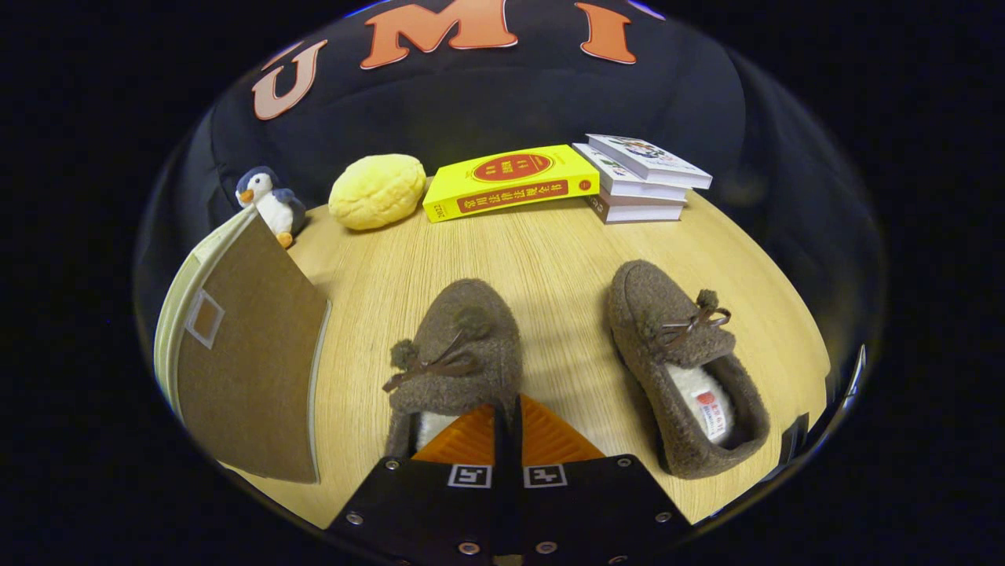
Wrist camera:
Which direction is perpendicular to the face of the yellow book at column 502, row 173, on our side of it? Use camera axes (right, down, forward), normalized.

[-0.21, -0.61, -0.76]

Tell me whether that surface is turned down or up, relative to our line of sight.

Up

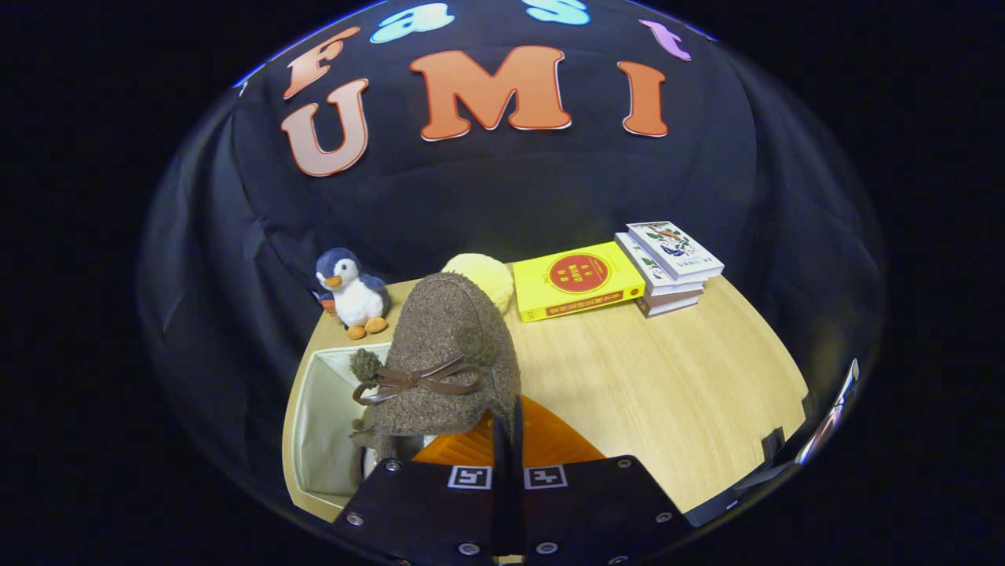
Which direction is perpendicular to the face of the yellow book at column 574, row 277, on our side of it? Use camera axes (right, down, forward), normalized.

[-0.27, -0.71, -0.65]

